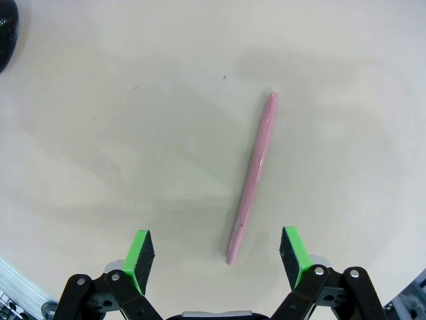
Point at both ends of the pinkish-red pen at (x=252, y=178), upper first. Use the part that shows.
(x=273, y=92) and (x=228, y=263)

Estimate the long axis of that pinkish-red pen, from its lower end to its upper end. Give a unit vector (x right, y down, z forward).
[0.18, -0.93, -0.33]

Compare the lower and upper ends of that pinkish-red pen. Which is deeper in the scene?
the lower end

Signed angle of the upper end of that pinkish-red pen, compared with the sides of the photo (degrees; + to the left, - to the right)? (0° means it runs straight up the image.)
-15

